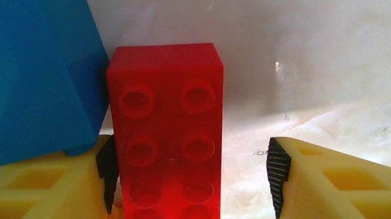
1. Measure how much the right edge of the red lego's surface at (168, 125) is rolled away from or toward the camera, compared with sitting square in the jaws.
Away by 4 degrees
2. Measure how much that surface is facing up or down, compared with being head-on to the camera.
Down by 32 degrees
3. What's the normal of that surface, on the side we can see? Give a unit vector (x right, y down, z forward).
(0.08, 0.49, -0.87)
